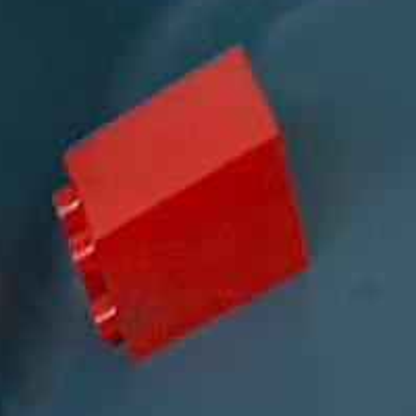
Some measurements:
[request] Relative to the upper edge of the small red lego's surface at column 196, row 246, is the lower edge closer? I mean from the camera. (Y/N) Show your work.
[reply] Normal (right, down, forward): (0.27, 0.49, -0.83)
Result: N
